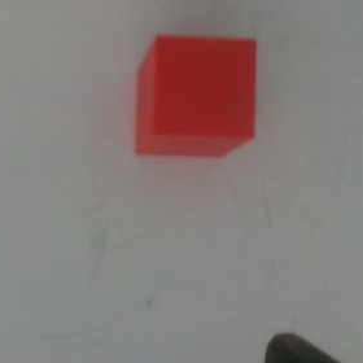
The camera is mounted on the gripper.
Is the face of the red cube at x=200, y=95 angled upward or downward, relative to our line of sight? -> Up
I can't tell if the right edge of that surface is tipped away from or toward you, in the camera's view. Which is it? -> Away
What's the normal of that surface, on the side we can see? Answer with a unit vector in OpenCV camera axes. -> [0.22, -0.12, -0.97]
